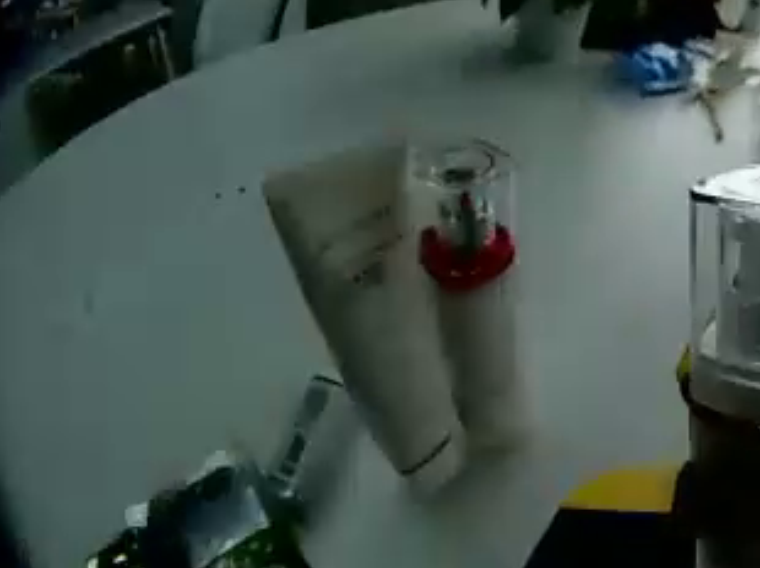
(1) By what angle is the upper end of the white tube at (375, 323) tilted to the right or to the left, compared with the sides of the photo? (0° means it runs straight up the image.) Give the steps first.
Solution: Ends: upper (332, 156); lower (444, 482)
Result: 19° left
